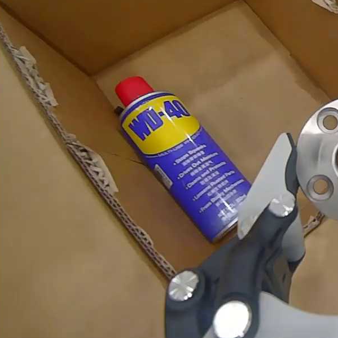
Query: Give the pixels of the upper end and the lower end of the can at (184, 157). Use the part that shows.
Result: (127, 78) and (236, 226)
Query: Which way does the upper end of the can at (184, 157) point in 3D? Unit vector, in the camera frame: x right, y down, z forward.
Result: (-0.52, -0.80, 0.30)
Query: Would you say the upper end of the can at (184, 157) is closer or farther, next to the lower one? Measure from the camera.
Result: farther
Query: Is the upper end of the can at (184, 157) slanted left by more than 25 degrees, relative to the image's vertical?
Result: yes
